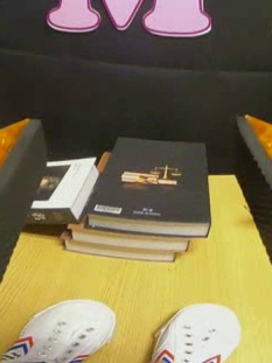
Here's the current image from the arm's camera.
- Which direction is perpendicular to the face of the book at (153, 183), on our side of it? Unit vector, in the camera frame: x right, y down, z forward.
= x=0.06, y=-0.80, z=-0.59
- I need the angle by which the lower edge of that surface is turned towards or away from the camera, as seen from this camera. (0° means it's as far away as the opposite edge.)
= 53° towards the camera
